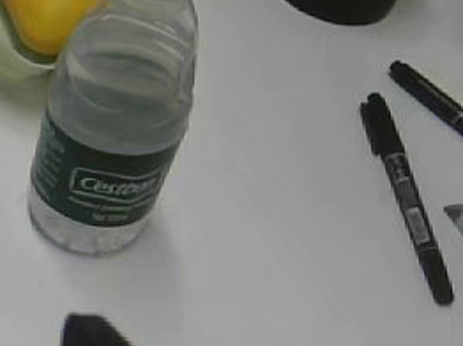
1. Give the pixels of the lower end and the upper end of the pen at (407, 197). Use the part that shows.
(447, 304) and (368, 95)
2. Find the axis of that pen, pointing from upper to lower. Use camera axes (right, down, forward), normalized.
x=0.15, y=0.76, z=-0.63
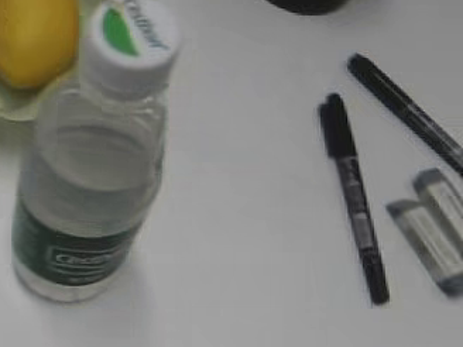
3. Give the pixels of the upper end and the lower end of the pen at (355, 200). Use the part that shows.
(328, 95) and (382, 304)
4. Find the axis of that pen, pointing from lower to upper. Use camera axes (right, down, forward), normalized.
x=-0.18, y=-0.85, z=0.50
